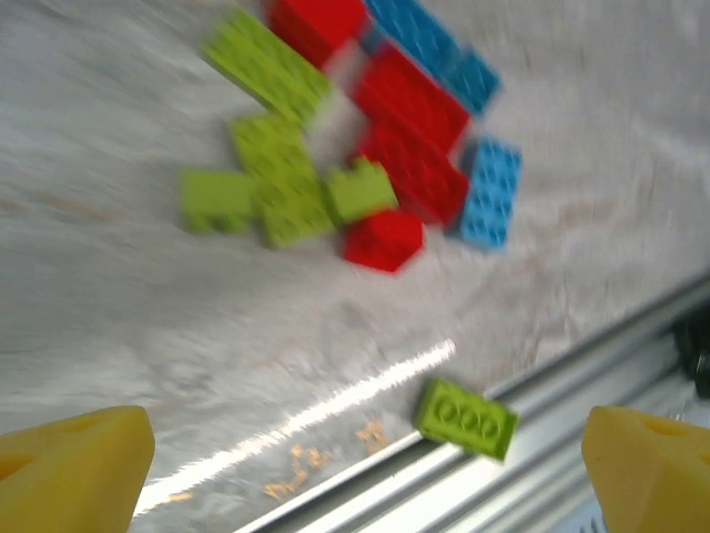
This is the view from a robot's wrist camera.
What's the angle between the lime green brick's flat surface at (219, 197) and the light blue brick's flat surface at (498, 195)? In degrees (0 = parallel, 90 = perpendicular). 0 degrees
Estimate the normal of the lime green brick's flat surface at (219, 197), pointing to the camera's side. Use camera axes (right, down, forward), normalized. [0.35, -0.05, -0.94]
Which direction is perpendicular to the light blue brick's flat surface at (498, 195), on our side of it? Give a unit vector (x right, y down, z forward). [0.34, -0.05, -0.94]
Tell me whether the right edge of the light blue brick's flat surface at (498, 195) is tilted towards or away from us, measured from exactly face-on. away from us
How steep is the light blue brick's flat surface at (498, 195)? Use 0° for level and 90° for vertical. 1 degree
